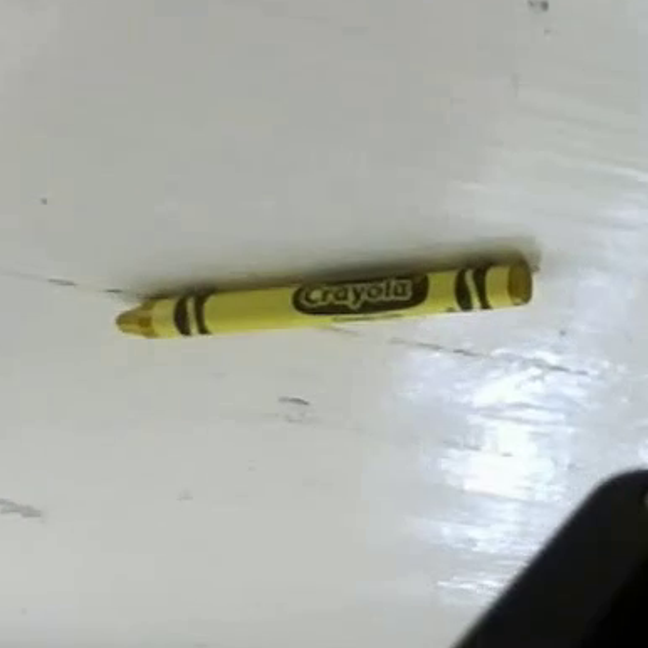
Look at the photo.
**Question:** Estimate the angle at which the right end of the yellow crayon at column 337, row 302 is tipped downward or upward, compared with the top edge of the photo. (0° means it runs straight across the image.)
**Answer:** Up by 5°

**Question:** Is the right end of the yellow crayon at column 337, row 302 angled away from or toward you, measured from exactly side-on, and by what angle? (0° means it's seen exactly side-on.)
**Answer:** Toward by 30°

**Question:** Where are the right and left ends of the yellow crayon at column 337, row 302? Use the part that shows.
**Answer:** column 531, row 283 and column 118, row 322

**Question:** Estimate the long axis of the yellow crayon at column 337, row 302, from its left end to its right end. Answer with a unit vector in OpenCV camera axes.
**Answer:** x=0.87, y=-0.07, z=-0.50

